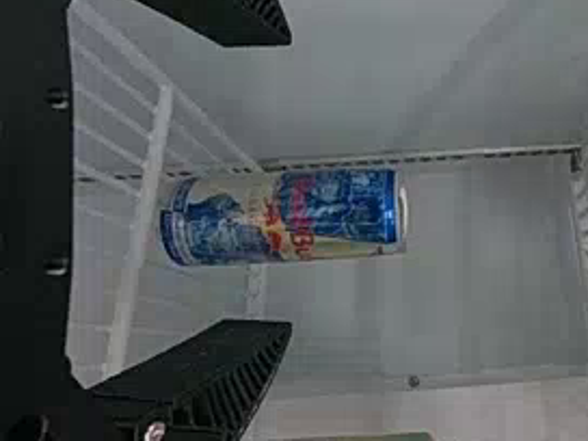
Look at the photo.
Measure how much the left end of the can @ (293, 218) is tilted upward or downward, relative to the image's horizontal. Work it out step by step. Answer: Ends: left (160, 225); right (406, 212)
Result: Down by 3 degrees.
